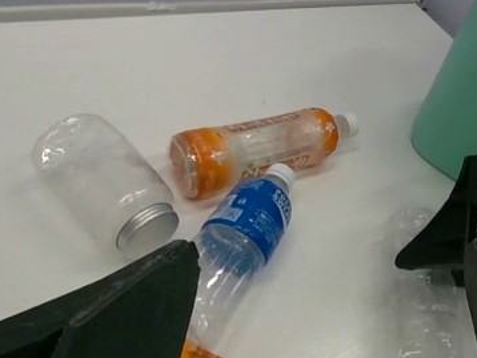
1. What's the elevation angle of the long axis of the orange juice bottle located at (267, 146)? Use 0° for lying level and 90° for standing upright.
1 degree
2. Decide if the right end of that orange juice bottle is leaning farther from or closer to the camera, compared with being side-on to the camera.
farther
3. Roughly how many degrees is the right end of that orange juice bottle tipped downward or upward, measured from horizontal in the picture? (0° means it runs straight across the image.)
up by 15 degrees
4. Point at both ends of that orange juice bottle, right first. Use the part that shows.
(357, 122) and (174, 172)
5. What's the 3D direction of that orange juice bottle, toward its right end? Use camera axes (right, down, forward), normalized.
[0.85, -0.27, 0.45]
